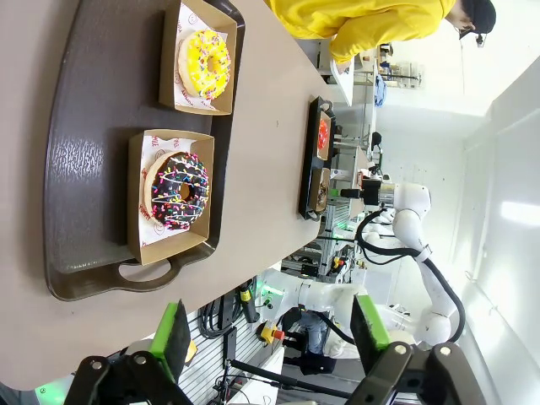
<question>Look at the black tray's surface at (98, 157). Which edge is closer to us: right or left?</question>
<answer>left</answer>
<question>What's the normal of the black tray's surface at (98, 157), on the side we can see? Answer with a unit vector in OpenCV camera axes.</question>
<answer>(0.91, 0.13, -0.40)</answer>
